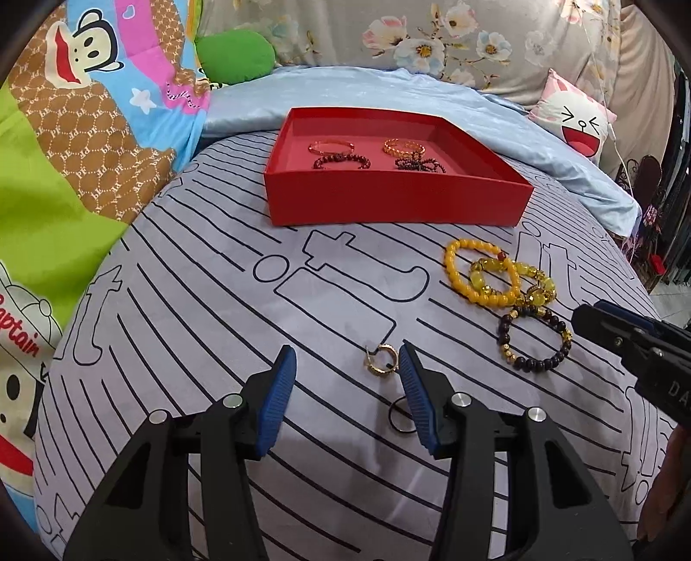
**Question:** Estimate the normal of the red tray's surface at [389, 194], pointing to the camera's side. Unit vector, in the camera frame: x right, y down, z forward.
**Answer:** [0.10, 0.77, -0.63]

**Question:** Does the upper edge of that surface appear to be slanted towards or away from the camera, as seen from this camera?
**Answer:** towards

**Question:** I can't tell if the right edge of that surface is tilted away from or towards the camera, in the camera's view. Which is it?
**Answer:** away

